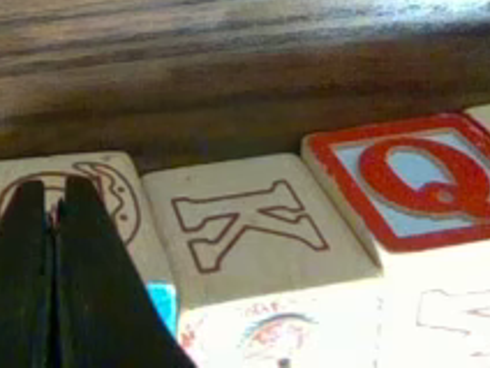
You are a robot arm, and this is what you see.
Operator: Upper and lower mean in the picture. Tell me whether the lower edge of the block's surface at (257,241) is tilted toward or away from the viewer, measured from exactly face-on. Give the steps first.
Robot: Normal (right, down, forward): [0.00, -0.76, -0.65]
Result: toward
